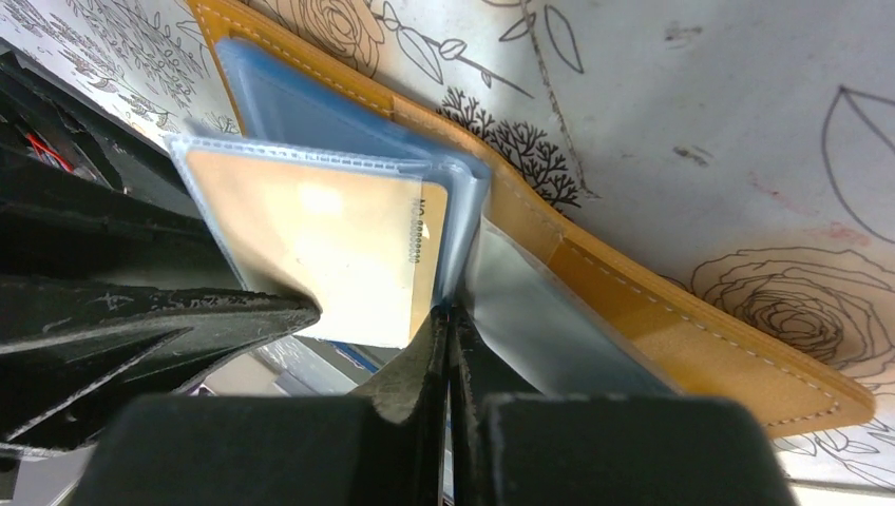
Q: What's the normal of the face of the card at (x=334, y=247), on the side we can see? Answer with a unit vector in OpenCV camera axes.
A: x=-0.12, y=0.79, z=-0.59
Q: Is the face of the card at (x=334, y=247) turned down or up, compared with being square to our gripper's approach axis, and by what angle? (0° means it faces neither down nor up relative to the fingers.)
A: down by 4 degrees
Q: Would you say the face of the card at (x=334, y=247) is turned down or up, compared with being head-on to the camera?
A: down
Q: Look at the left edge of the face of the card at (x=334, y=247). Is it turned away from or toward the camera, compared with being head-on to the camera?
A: away
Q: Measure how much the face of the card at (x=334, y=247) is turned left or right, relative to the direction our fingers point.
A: left by 7 degrees
